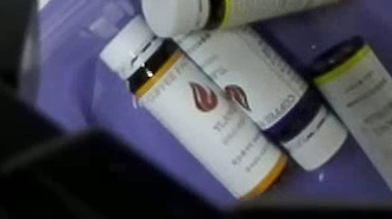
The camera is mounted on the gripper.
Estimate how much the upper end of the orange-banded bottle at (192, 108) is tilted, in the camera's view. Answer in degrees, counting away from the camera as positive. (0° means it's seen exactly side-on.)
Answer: -4
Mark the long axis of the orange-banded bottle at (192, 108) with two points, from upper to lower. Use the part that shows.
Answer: (118, 33) and (270, 187)
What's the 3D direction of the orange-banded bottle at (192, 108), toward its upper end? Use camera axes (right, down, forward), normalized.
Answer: [-0.71, -0.70, -0.08]
